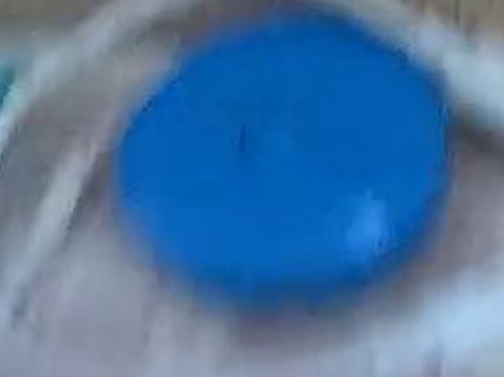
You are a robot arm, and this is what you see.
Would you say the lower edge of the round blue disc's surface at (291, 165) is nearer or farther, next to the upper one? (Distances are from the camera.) Nearer.
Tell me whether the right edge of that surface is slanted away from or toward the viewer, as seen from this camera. Toward.
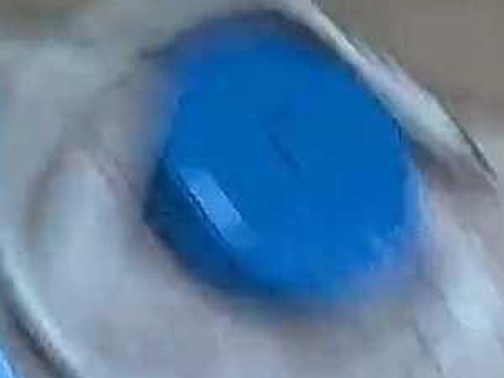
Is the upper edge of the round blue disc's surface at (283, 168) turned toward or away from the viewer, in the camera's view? Away.
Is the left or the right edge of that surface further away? Right.
